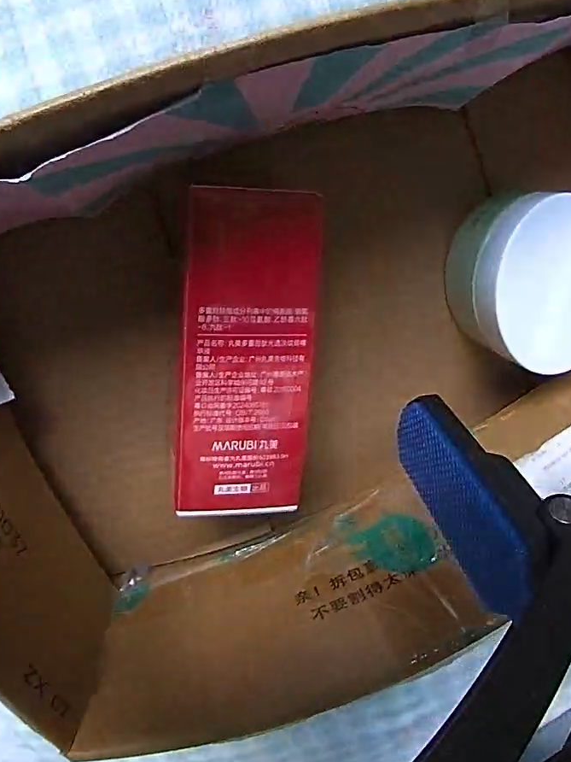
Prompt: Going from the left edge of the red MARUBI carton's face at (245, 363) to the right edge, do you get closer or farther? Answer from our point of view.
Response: farther

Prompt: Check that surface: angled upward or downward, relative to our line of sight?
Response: down

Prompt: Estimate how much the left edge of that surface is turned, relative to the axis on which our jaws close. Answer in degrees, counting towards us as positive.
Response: 3

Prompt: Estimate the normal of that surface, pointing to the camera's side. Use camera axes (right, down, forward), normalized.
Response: [0.27, 0.26, -0.93]

